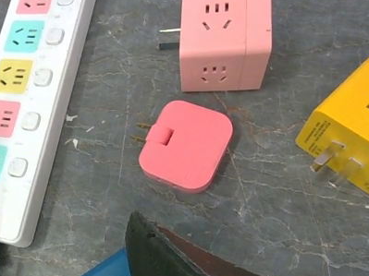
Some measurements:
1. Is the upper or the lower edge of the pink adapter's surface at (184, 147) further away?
Upper
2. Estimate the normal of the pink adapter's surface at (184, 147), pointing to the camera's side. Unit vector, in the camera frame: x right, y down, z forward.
x=-0.05, y=-0.39, z=-0.92
